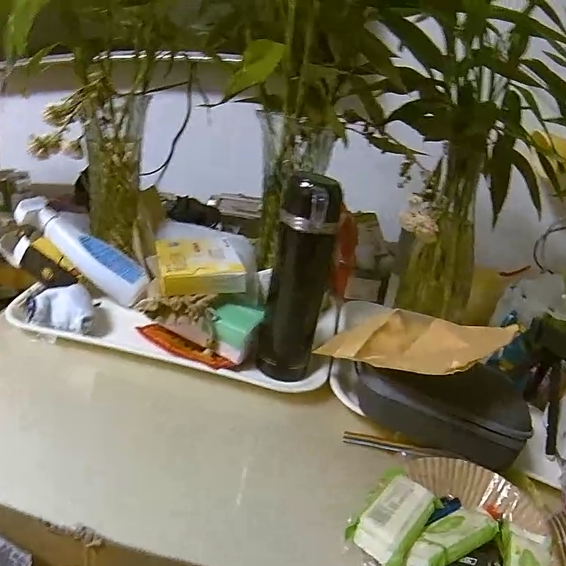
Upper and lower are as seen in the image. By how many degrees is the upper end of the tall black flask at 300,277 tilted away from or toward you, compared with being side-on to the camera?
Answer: 25° toward
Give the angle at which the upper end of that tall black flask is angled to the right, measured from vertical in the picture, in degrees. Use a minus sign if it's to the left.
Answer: 12
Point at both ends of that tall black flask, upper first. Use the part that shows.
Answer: 321,175 and 275,379
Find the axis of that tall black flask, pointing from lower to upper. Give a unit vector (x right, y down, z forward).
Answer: x=0.20, y=-0.88, z=-0.42
